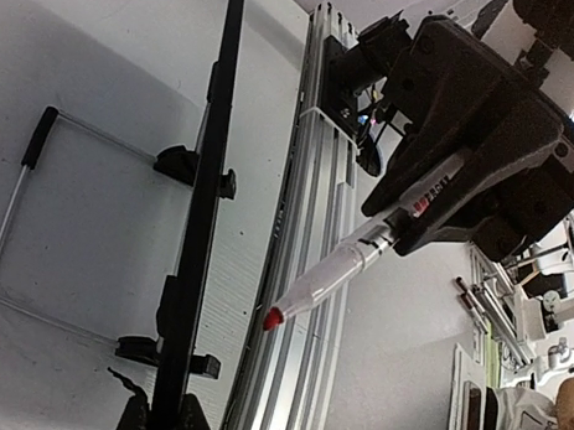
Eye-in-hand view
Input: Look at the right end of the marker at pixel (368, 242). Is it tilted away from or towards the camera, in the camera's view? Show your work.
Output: Ends: right (466, 150); left (262, 325)
Axis, left to right (right, down, forward): [0.70, -0.45, 0.55]
Result: Away from the camera
